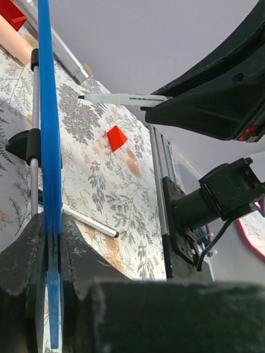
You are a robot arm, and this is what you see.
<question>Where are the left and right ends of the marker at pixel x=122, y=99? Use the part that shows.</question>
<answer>x=78, y=97 and x=168, y=102</answer>
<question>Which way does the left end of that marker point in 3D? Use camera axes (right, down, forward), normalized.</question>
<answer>[-0.96, -0.04, -0.28]</answer>
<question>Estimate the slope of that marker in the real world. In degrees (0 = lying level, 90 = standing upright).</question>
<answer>36 deg</answer>
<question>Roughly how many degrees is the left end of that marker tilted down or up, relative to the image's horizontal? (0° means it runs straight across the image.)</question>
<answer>up by 3 deg</answer>
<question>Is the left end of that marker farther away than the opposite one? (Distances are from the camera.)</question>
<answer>no</answer>
